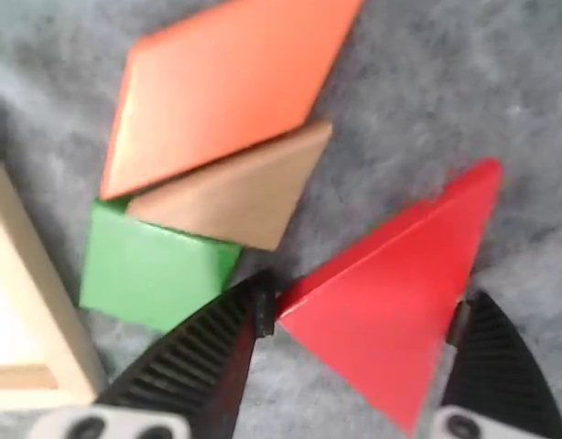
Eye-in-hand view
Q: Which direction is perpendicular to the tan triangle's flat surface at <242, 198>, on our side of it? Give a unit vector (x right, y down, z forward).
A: x=0.01, y=0.55, z=-0.83
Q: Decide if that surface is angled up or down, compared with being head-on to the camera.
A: down
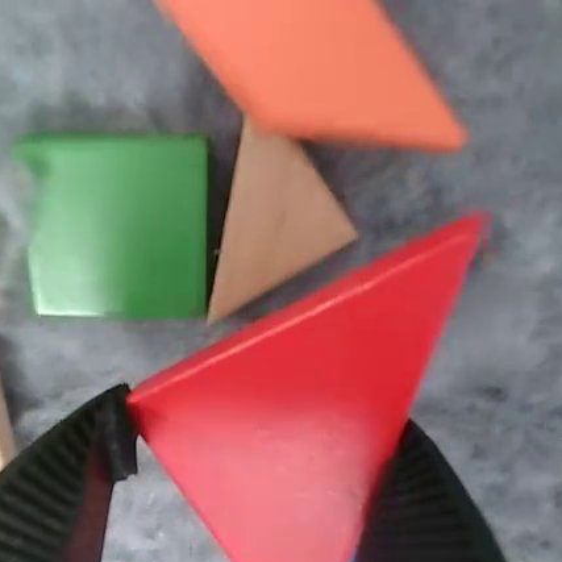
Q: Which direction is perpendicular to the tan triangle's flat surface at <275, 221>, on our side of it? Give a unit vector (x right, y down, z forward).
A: x=0.13, y=0.38, z=-0.92
